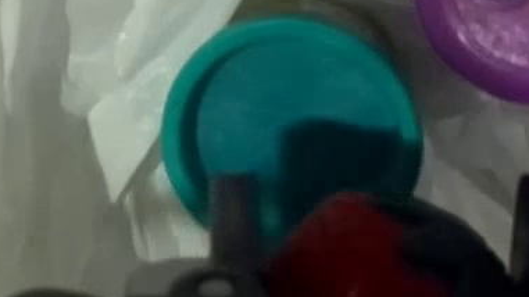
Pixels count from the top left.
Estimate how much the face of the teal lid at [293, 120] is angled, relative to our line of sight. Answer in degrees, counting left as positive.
11
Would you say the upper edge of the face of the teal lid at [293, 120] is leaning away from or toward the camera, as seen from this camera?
Toward the camera.
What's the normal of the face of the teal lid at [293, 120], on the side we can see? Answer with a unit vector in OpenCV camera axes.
x=-0.20, y=0.34, z=-0.92
